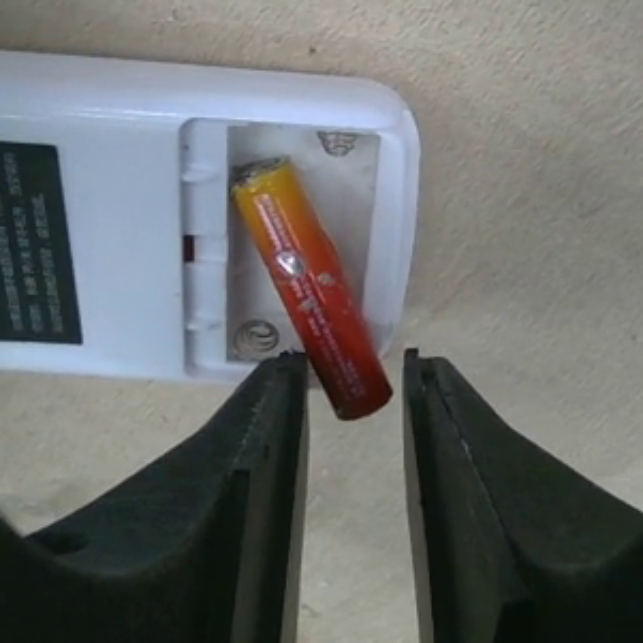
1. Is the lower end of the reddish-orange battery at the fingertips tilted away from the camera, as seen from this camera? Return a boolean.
True
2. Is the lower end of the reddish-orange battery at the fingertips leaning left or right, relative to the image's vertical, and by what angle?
25° right.
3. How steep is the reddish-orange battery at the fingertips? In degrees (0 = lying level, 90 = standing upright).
13°.
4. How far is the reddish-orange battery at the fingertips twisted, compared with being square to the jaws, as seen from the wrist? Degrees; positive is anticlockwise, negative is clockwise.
28
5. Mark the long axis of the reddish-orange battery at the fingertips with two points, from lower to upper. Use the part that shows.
(370, 413) and (253, 161)
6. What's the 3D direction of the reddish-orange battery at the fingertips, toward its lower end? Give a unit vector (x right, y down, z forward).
(0.41, 0.87, 0.28)
